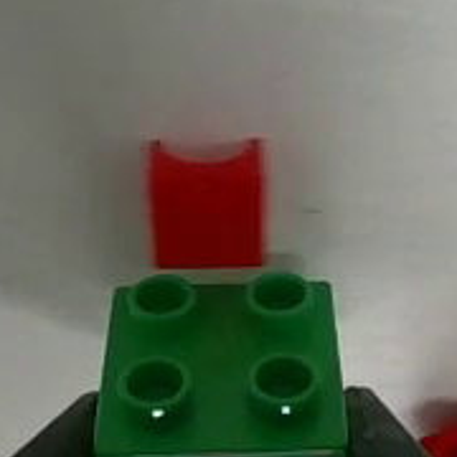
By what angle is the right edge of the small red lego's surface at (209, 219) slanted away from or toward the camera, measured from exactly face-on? 2 degrees toward the camera.
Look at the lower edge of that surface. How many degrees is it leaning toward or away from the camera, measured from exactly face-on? 31 degrees away from the camera.
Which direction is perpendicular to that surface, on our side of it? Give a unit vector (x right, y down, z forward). (-0.02, 0.52, -0.85)
